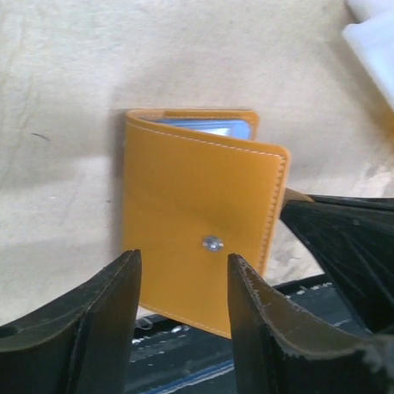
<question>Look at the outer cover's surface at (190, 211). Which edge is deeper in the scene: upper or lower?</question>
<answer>lower</answer>
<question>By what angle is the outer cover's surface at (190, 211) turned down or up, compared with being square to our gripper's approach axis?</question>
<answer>29 deg up</answer>
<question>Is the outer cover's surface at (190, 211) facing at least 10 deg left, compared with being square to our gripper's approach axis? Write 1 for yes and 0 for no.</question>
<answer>1</answer>
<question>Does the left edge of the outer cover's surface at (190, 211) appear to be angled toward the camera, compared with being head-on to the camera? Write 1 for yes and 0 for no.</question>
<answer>0</answer>
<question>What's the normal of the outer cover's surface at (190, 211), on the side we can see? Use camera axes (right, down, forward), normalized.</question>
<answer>x=-0.34, y=0.30, z=-0.89</answer>
